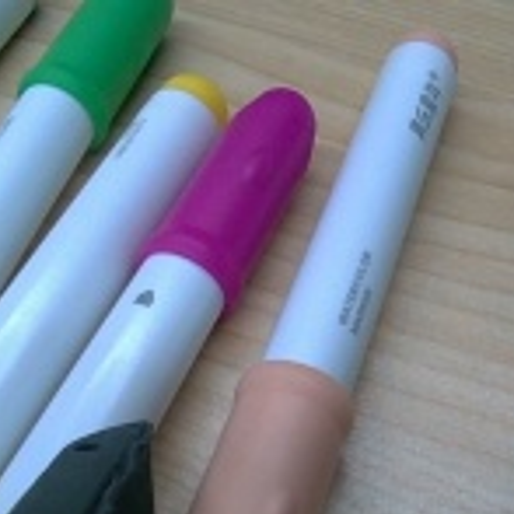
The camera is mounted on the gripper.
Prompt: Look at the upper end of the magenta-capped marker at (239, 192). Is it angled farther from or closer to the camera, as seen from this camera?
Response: farther

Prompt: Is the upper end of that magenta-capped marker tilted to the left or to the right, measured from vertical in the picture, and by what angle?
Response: right by 29 degrees

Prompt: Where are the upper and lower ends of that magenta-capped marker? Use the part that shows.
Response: (294, 92) and (187, 288)

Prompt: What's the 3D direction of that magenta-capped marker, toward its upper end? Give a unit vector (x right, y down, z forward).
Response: x=0.37, y=-0.71, z=0.60

